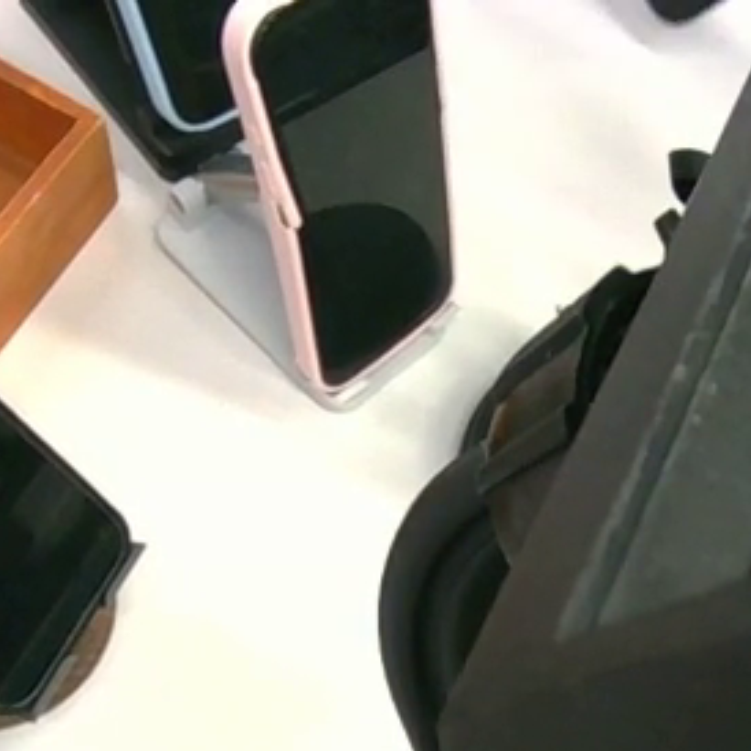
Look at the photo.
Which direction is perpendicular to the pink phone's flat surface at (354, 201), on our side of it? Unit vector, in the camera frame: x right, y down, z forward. [0.69, 0.48, -0.55]
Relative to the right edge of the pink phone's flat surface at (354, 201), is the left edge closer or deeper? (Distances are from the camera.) Closer.
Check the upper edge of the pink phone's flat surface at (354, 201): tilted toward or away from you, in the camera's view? Toward.
